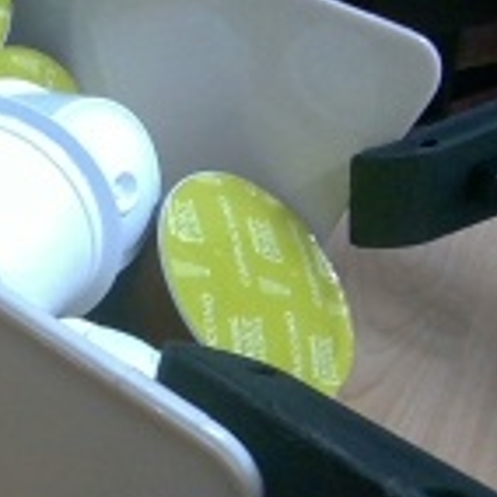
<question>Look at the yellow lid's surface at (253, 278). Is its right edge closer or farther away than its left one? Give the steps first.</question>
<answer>Normal (right, down, forward): [0.64, -0.47, -0.60]
Result: farther away</answer>
